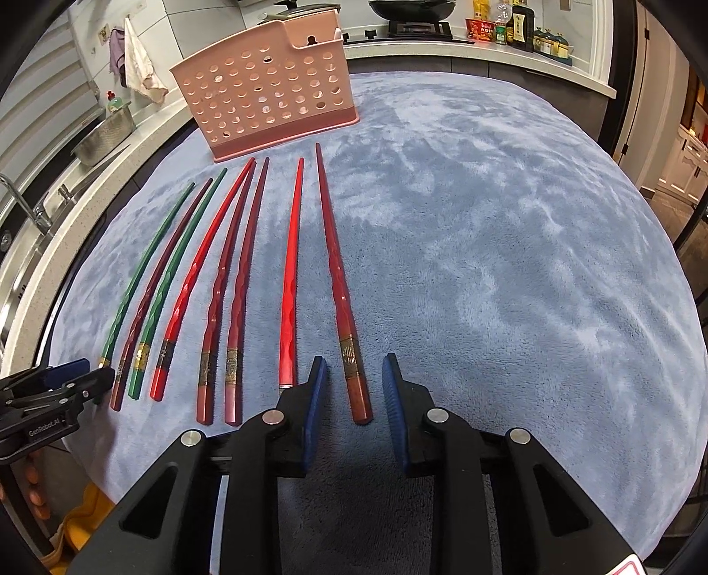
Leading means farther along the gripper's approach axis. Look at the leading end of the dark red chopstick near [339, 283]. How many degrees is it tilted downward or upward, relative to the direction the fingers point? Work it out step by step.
Ends: upper [317, 143]; lower [363, 424]
Axis, lower to upper (right, down, forward): (-0.16, -0.81, 0.57)
Fingers: (0.00, -0.22, 0.97)
Result: 42 deg upward

